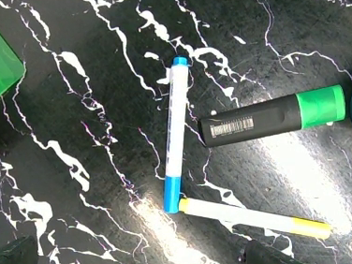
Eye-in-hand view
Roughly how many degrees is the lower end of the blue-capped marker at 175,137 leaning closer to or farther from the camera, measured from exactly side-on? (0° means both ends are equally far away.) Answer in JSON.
{"direction": "closer", "degrees": 1}
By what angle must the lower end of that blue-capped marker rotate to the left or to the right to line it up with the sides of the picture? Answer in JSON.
{"turn": "right", "degrees": 4}
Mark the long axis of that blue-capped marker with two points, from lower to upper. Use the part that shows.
171,213 and 181,56
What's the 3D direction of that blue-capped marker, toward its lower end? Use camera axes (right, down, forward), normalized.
x=-0.06, y=1.00, z=-0.03
